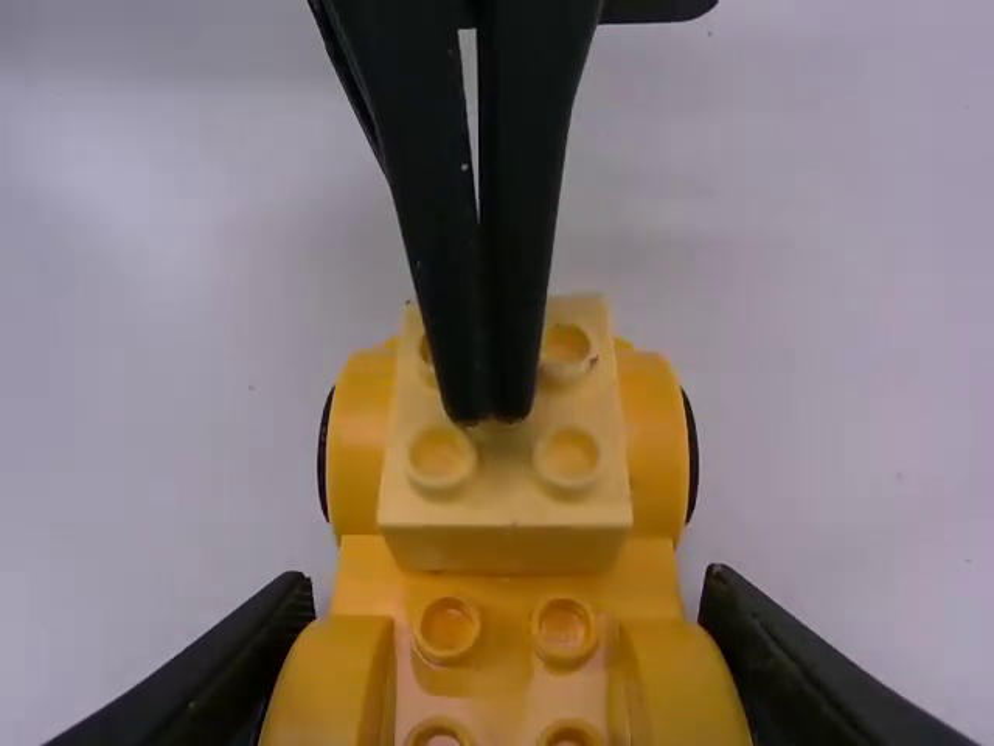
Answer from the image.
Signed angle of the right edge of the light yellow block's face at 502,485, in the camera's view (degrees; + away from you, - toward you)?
-2
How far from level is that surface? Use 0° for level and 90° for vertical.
7 degrees.
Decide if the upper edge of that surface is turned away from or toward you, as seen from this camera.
Away.
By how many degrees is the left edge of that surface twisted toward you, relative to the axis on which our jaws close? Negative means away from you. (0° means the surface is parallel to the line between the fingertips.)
-1
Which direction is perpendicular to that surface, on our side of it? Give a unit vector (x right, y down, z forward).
[-0.03, -0.51, -0.86]
